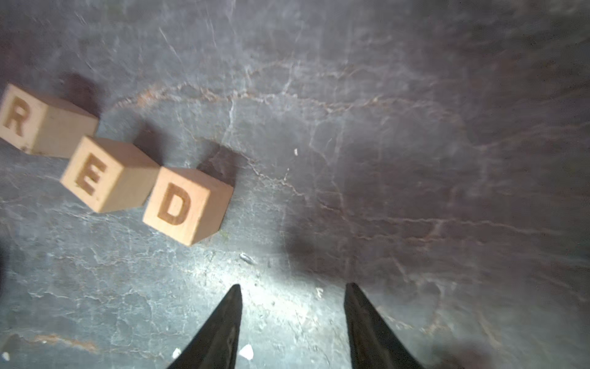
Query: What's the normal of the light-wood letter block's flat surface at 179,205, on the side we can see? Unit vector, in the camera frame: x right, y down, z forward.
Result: [-0.13, 0.02, -0.99]
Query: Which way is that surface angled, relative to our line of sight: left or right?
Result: left
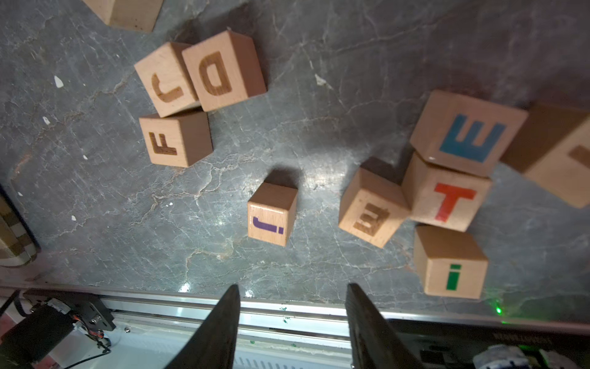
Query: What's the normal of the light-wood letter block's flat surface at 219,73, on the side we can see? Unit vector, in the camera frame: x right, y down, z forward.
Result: [-0.22, 0.44, -0.87]
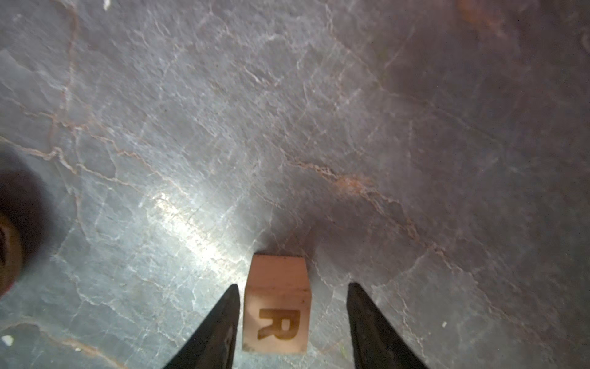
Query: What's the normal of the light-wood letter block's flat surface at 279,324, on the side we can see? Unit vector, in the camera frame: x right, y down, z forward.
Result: [0.09, 0.19, -0.98]
